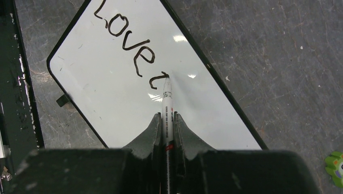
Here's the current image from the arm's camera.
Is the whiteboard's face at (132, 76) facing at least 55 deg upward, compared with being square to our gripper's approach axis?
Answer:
nope
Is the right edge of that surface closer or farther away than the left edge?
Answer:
closer
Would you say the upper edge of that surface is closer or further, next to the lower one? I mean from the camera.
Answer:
closer
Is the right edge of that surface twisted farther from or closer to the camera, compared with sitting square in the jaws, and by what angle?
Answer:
closer by 22 deg
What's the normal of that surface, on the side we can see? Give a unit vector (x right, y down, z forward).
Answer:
(-0.37, 0.33, -0.87)
